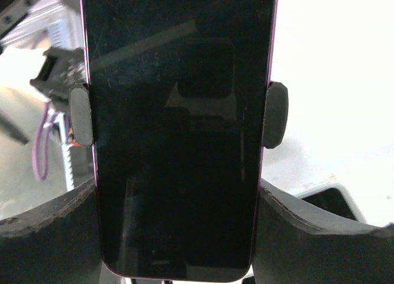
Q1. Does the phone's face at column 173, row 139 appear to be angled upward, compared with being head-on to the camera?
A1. No.

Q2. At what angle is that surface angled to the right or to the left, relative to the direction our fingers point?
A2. 3° left.

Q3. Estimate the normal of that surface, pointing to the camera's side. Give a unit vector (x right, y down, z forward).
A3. x=0.02, y=0.21, z=-0.98

